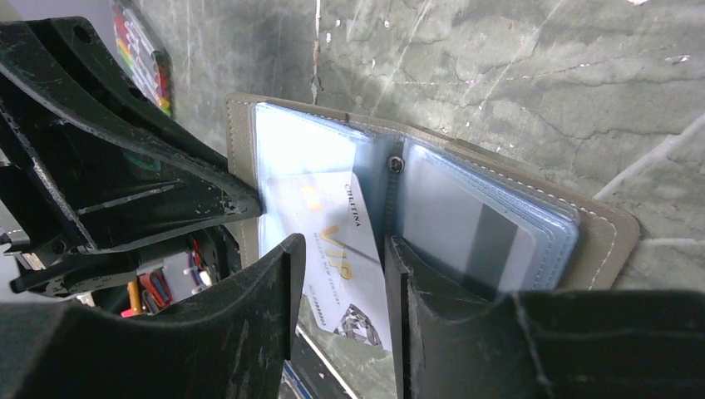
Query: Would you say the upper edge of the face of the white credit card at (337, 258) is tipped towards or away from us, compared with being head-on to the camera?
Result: towards
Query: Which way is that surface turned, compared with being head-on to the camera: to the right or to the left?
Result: left
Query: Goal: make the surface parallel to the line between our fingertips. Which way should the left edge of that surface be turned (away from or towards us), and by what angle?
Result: turn it 36 degrees towards us
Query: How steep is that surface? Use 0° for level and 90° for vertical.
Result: 13 degrees
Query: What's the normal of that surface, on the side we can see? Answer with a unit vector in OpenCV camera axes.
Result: (-0.61, 0.37, -0.70)
